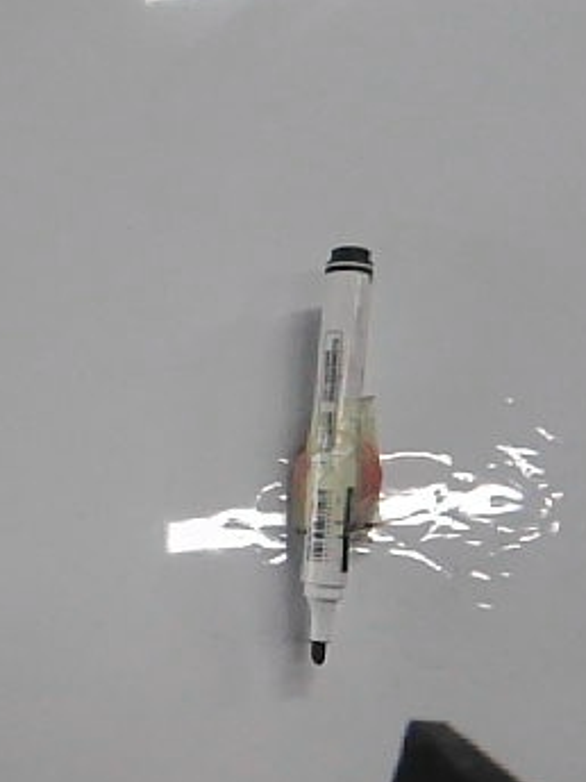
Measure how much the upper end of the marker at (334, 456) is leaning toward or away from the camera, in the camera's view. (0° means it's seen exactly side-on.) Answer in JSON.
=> {"direction": "away", "degrees": 6}
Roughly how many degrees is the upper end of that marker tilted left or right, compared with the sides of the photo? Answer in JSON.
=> {"direction": "right", "degrees": 4}
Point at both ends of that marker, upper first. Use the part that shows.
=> (350, 246) and (318, 663)
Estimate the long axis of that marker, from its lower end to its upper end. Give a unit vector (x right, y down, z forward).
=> [0.07, -0.99, 0.16]
